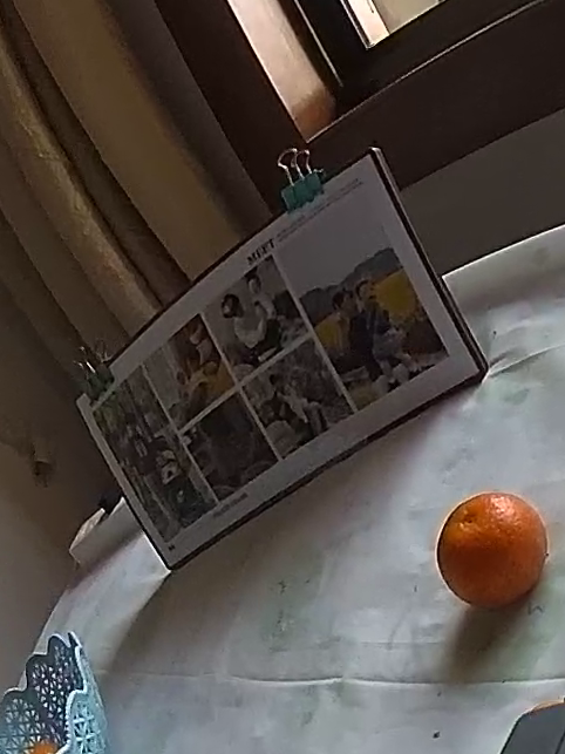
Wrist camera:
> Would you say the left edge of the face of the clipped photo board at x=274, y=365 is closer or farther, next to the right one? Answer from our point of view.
Farther.
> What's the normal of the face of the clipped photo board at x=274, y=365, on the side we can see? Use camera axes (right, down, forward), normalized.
[-0.47, 0.24, -0.85]
